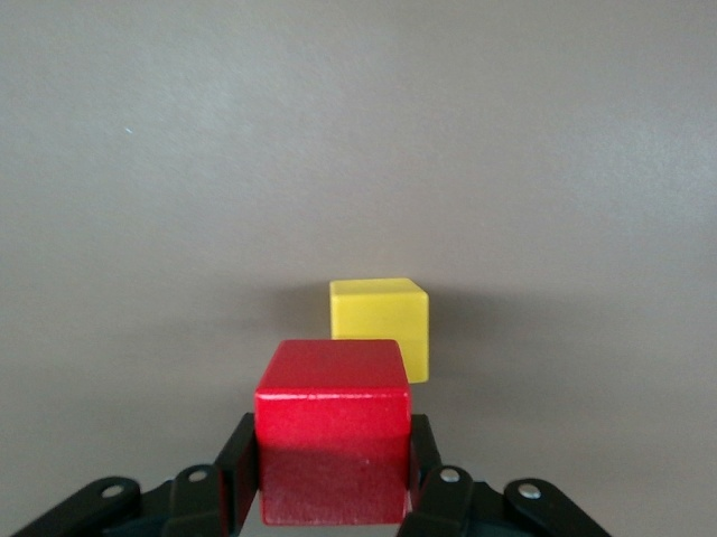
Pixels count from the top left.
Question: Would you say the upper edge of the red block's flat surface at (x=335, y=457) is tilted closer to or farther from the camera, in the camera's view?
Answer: closer

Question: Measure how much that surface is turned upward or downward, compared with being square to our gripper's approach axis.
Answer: down by 4°

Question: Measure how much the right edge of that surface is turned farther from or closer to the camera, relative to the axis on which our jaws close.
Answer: farther by 1°

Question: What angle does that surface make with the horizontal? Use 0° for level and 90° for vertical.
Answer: 4°

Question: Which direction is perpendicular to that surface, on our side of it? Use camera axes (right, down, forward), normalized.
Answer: [0.01, 0.15, -0.99]

